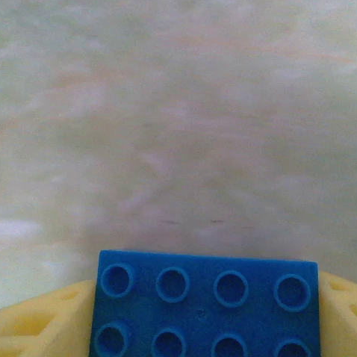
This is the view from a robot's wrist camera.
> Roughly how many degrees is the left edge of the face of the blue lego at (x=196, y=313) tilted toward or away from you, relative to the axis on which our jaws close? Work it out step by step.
Normal (right, down, forward): (-0.13, -0.23, -0.96)
Line between the fingertips: (1.00, -0.03, -0.07)
Result: 3° away from me
